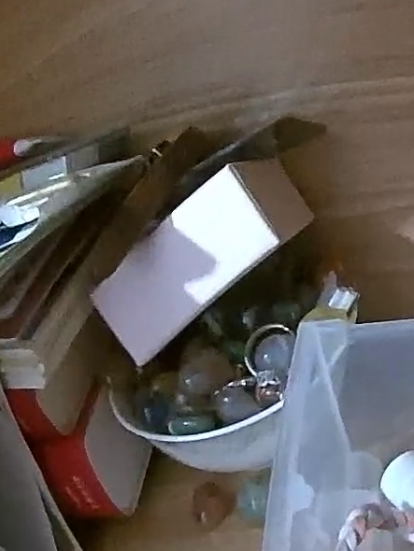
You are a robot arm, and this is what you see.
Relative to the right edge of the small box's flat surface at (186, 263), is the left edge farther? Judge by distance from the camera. Yes
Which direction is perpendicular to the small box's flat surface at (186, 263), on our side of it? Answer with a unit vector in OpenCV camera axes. (-0.28, 0.26, -0.93)
